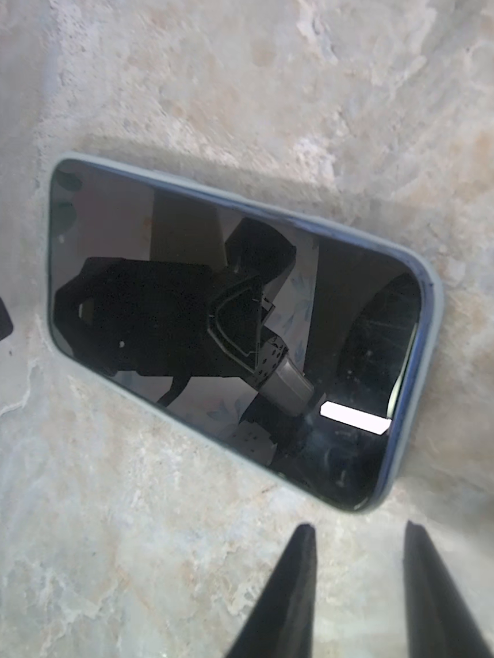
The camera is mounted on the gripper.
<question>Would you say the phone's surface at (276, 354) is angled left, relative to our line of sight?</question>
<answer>Yes.</answer>
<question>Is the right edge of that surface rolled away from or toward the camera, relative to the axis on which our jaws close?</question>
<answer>Toward.</answer>
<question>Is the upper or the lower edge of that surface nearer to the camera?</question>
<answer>Upper.</answer>
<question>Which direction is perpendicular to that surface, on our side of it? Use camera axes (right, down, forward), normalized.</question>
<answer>(-0.58, 0.16, -0.80)</answer>
